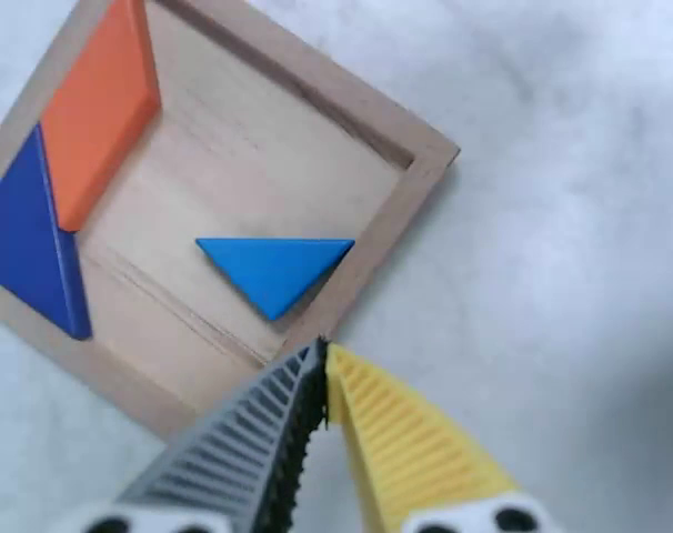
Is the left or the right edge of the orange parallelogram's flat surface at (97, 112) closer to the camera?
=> the right edge
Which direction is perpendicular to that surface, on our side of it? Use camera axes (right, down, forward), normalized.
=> (-0.11, 0.01, -0.99)
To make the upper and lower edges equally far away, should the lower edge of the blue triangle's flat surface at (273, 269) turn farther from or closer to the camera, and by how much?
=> 0 degrees
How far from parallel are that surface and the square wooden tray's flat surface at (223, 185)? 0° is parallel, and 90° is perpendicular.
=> 1 degree
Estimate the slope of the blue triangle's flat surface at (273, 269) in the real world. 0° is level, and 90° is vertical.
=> 1 degree
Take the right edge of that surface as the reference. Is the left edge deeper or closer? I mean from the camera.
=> deeper
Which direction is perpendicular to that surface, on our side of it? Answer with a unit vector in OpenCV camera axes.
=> (-0.12, 0.00, -0.99)
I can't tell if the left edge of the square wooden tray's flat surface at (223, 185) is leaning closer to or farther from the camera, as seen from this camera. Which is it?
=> farther from the camera
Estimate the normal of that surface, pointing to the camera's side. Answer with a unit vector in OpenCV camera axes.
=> (-0.11, 0.01, -0.99)
